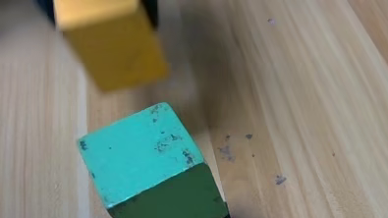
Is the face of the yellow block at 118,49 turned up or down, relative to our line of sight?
down
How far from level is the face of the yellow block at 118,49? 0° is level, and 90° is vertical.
89°
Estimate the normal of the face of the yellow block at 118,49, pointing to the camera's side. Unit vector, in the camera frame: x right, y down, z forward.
x=0.20, y=0.59, z=-0.78
